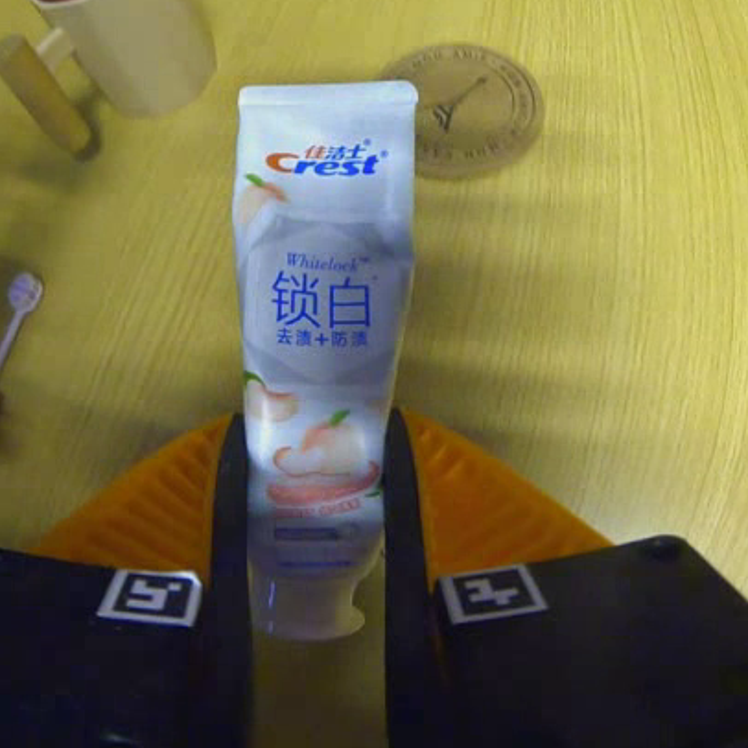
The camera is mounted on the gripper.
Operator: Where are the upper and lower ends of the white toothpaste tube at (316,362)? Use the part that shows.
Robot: (319,80) and (311,638)
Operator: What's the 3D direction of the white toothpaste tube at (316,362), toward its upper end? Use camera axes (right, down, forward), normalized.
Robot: x=0.02, y=-0.94, z=-0.33
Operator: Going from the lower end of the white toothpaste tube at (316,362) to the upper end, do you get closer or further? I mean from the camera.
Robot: closer
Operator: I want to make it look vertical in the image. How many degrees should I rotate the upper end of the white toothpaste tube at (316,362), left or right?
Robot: turn it 1° left
